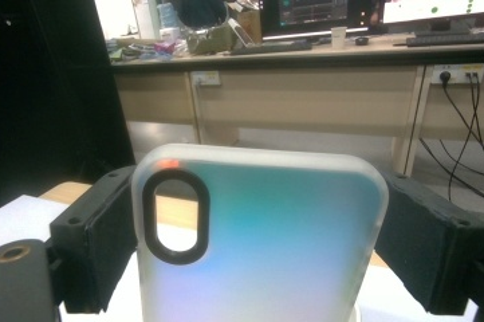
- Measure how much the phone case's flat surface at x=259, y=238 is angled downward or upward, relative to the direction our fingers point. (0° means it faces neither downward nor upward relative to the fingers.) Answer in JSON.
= {"direction": "down", "degrees": 2}
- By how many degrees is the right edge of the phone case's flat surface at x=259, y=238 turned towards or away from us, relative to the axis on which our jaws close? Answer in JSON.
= {"direction": "towards", "degrees": 2}
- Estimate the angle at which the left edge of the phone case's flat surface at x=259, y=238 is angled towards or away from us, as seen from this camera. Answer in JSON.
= {"direction": "towards", "degrees": 5}
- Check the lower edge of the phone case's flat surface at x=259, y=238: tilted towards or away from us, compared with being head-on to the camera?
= Away.
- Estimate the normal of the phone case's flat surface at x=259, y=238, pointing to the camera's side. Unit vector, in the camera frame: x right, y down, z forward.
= x=0.02, y=0.34, z=-0.94
